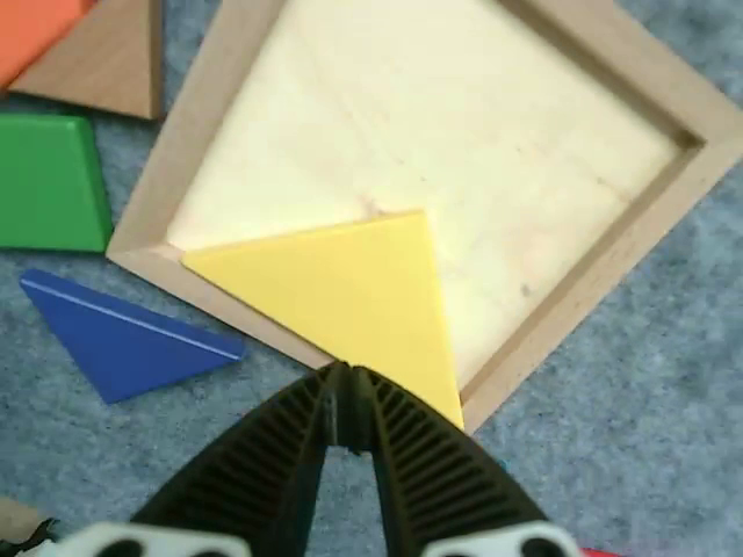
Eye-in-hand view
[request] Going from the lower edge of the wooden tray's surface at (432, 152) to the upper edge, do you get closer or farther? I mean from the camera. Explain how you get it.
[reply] Normal (right, down, forward): x=-0.02, y=0.42, z=-0.91
Result: closer
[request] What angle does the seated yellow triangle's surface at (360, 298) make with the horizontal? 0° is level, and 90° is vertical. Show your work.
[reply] Normal (right, down, forward): x=-0.03, y=0.43, z=-0.90
Up: x=-0.03, y=0.44, z=-0.90
Result: 1°
